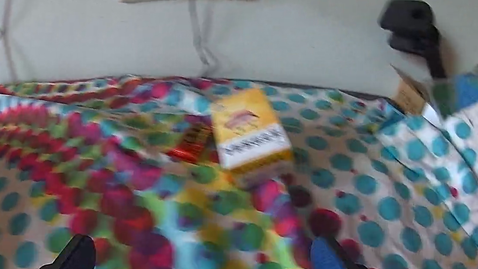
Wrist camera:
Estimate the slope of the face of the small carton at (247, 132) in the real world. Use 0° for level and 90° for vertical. 23°.
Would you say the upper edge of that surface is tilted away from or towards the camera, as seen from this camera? Away.
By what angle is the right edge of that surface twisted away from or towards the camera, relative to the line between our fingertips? 24° towards.
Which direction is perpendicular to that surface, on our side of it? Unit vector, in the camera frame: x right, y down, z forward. (-0.31, -0.67, -0.67)
